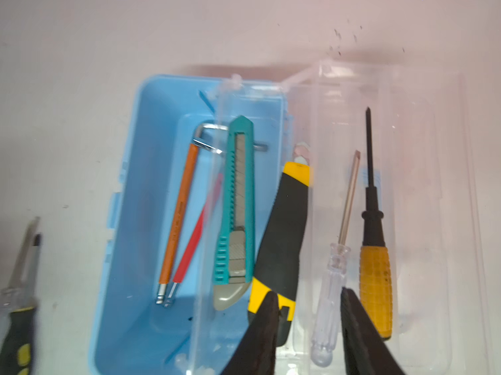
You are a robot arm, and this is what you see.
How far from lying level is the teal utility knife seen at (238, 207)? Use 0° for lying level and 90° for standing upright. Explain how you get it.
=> Ends: upper (242, 116); lower (233, 309)
Axis, lower to upper (right, down, forward): (0.03, -0.98, 0.19)
Up: (-0.20, -0.14, -0.97)
Result: 3 deg
